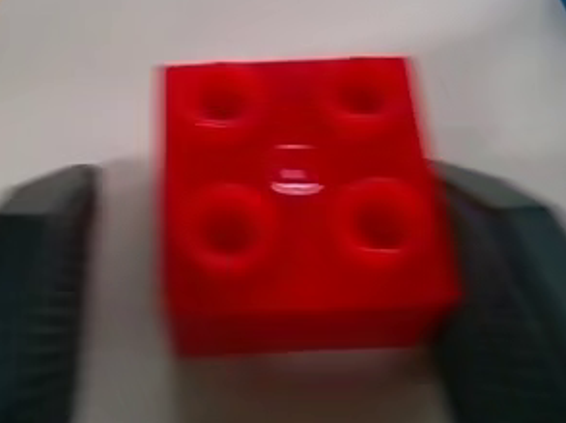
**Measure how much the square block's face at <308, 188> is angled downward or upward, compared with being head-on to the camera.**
25 degrees upward.

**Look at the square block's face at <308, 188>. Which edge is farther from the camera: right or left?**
The right edge.

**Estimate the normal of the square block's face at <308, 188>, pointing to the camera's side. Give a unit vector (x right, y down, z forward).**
[0.10, -0.40, -0.91]

